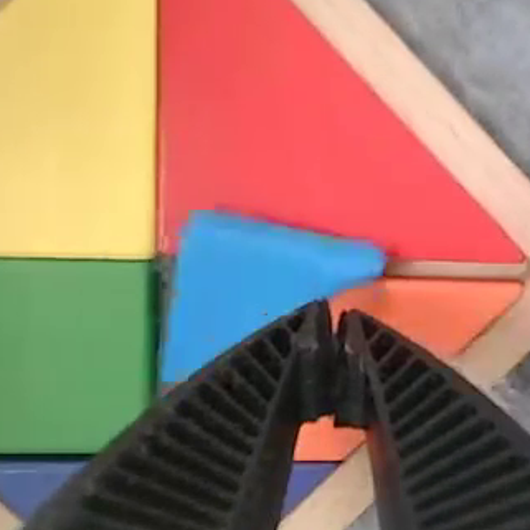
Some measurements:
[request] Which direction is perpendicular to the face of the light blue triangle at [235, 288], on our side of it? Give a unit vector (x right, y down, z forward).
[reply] [-0.14, 0.20, -0.97]
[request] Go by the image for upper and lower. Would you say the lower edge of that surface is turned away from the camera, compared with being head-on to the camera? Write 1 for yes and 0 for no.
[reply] 1
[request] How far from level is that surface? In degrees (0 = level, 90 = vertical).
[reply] 8°.
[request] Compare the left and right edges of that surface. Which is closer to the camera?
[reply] Right.
